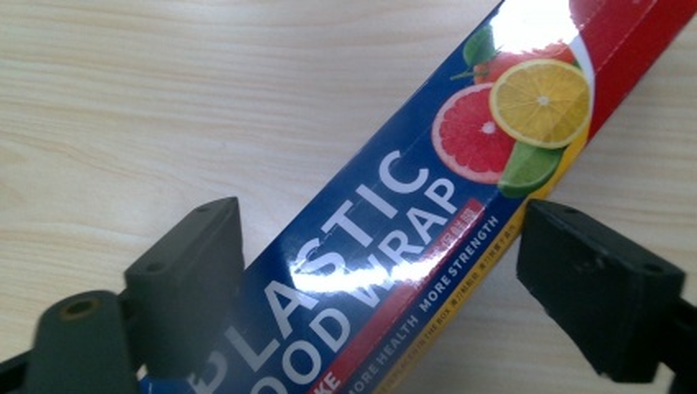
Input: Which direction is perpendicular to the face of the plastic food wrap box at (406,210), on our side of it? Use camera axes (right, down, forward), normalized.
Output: (-0.17, -0.30, -0.94)
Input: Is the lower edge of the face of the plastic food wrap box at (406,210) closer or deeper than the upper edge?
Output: Closer
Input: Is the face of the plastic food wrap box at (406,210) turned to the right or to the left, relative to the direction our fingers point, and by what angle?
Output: Left by 13 deg
